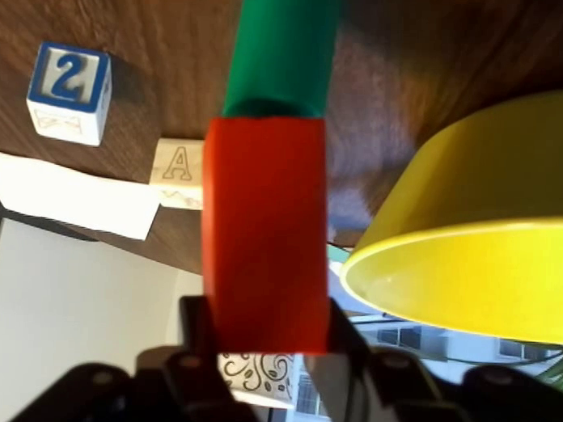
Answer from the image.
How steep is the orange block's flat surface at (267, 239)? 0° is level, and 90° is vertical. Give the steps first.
Normal (right, down, forward): x=0.18, y=-0.17, z=-0.97
Up: x=-0.13, y=0.93, z=-0.35
Result: 81 degrees.

